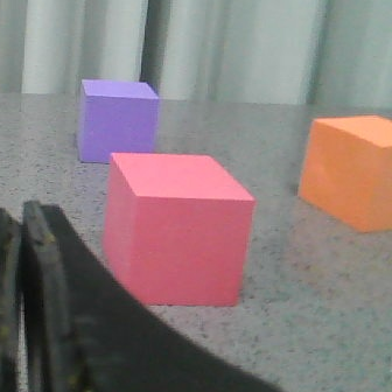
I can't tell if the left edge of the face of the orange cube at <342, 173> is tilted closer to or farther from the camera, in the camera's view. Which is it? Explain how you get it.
Normal (right, down, forward): x=-0.83, y=0.11, z=-0.55
Result: farther
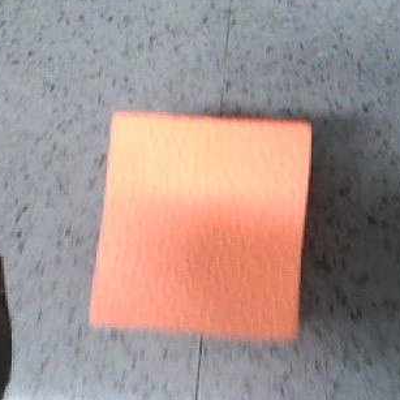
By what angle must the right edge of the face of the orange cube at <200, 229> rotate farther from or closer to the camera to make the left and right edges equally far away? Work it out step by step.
Normal (right, down, forward): x=-0.11, y=-0.15, z=-0.98
Result: turn it 6 deg farther from the camera
